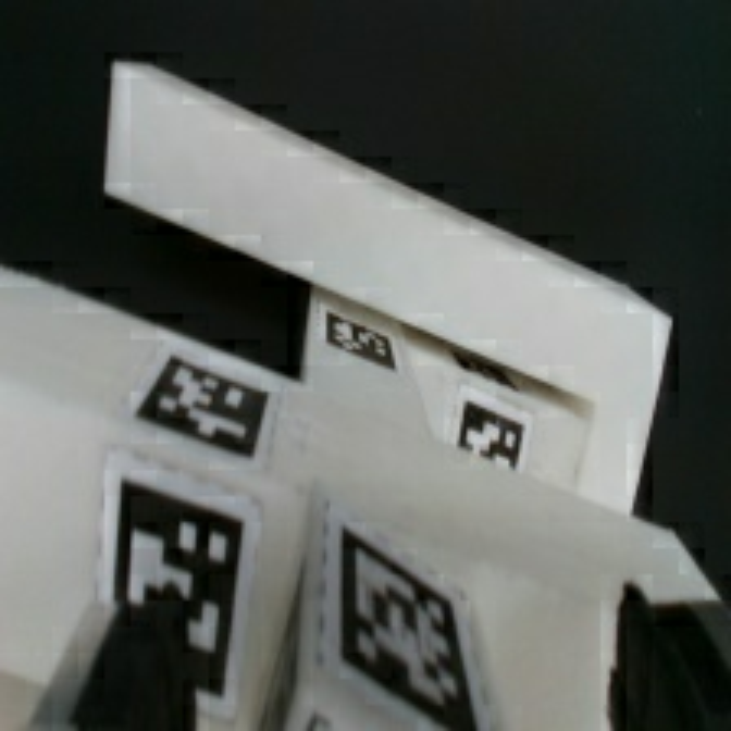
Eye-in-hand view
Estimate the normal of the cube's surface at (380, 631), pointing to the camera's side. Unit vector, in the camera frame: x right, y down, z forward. [0.41, -0.87, -0.26]
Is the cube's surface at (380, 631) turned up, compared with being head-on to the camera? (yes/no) yes
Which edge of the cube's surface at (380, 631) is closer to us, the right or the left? the left edge
